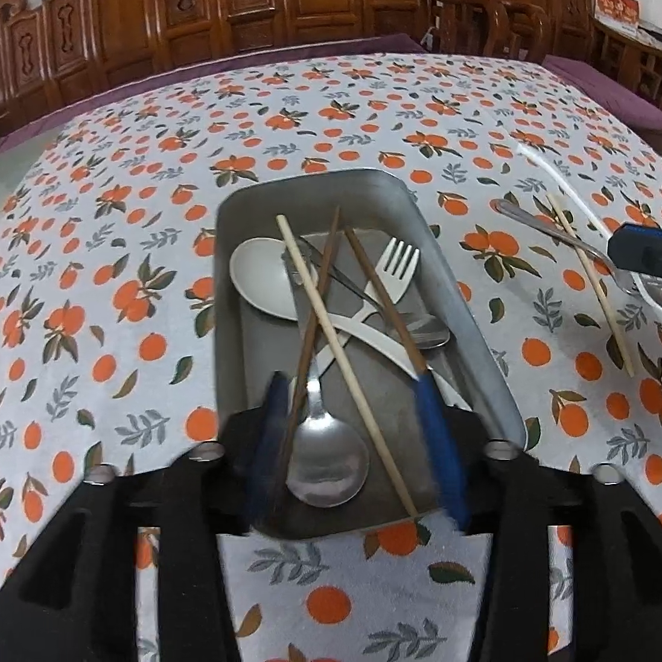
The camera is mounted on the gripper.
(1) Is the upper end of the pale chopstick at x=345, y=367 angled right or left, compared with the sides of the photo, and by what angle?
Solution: left by 24 deg
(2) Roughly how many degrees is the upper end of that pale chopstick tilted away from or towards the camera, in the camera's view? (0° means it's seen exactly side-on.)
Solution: away from the camera by 18 deg
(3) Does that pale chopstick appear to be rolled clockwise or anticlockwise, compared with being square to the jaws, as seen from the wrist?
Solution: anticlockwise
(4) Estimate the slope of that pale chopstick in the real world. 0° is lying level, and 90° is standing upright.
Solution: 11 deg
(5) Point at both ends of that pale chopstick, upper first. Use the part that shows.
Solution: x=279, y=214 and x=415, y=516
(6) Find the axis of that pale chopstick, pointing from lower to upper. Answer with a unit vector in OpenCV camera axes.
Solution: (-0.38, -0.86, 0.35)
